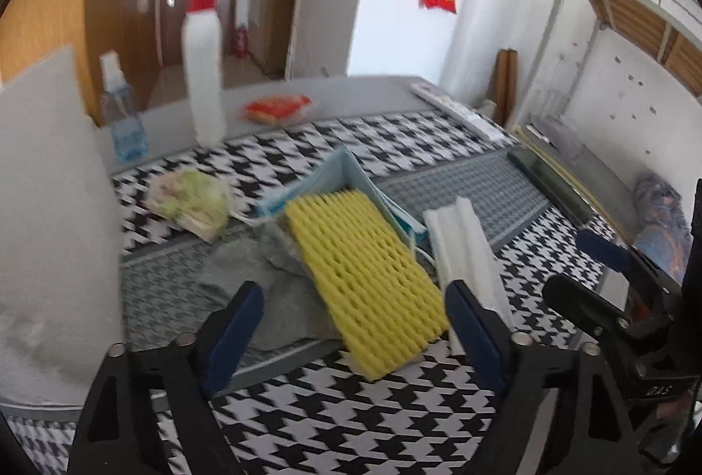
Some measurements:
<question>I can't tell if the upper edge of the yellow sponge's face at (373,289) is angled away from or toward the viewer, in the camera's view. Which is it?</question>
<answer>away</answer>
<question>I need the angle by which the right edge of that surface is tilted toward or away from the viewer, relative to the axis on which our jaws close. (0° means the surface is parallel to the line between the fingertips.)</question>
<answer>19° away</answer>
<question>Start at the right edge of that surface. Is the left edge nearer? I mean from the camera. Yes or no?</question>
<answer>yes</answer>
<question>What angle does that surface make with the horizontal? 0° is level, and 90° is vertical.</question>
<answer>12°</answer>
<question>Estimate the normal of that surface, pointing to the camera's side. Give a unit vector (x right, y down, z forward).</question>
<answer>(0.34, -0.54, -0.77)</answer>
